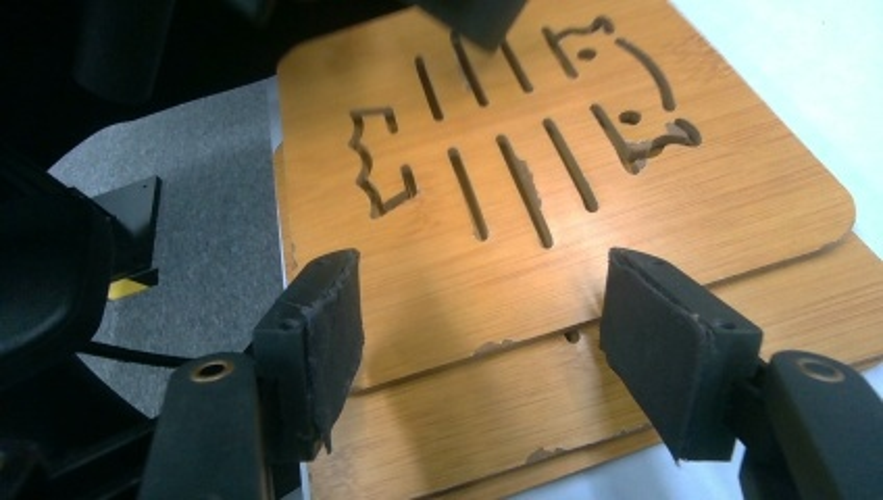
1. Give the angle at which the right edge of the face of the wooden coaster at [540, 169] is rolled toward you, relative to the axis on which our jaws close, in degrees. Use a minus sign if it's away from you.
11
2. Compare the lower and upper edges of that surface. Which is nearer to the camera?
The lower edge
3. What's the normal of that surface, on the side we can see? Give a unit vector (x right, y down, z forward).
[-0.18, -0.52, -0.84]
